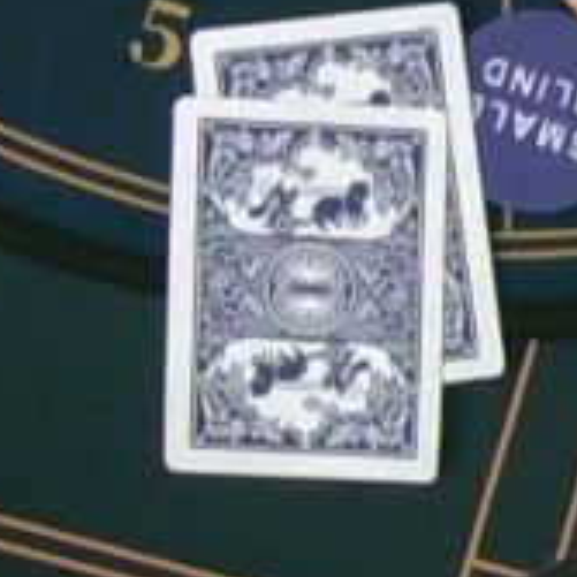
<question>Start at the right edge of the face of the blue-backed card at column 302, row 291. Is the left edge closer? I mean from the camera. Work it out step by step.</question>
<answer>Normal (right, down, forward): x=-0.56, y=0.09, z=-0.83
Result: No.</answer>
